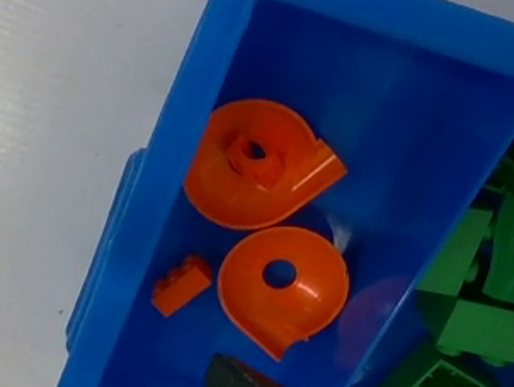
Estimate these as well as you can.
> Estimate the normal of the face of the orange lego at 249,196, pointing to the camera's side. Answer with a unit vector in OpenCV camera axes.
(0.18, 0.20, -0.96)
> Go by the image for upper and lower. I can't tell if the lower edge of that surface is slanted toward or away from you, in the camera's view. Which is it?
away from me
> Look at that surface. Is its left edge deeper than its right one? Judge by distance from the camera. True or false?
false
